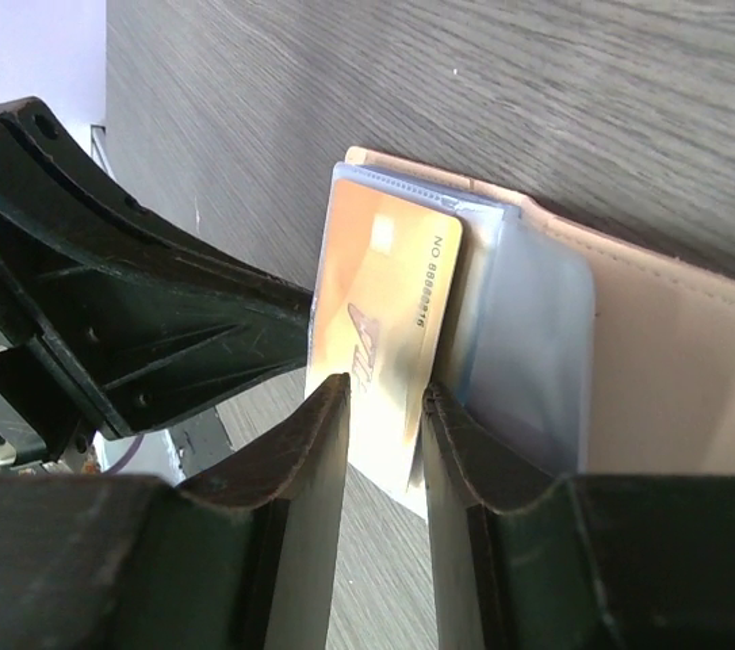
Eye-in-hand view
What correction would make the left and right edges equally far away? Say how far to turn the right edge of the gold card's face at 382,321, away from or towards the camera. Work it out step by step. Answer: Normal (right, down, forward): x=-0.75, y=0.15, z=-0.65
Result: Turn it 47 degrees away from the camera
